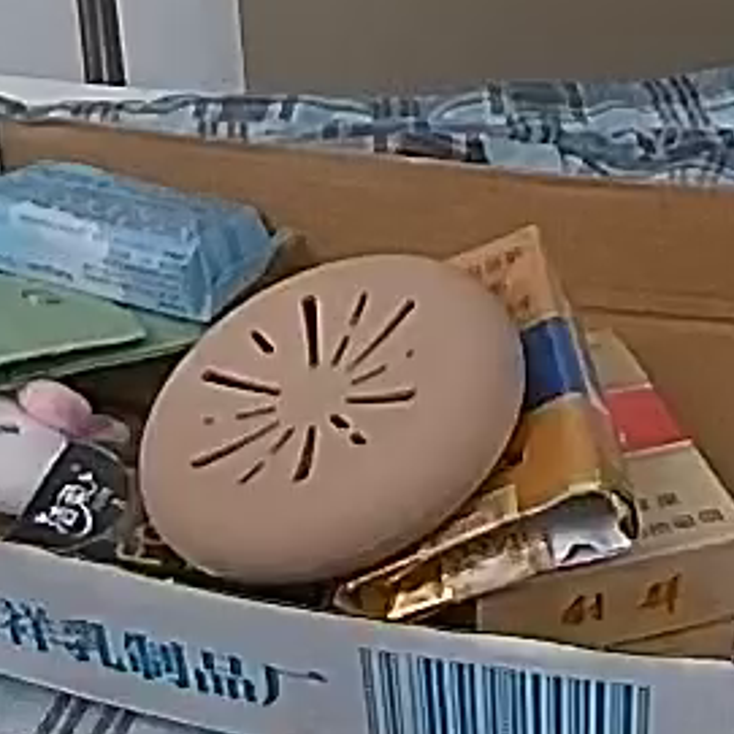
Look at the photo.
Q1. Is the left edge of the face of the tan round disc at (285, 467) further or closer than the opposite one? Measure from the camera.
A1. further

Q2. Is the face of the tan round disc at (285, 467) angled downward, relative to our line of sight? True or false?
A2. false

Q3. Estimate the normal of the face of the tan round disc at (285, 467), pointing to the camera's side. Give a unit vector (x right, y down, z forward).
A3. [-0.44, -0.66, -0.61]

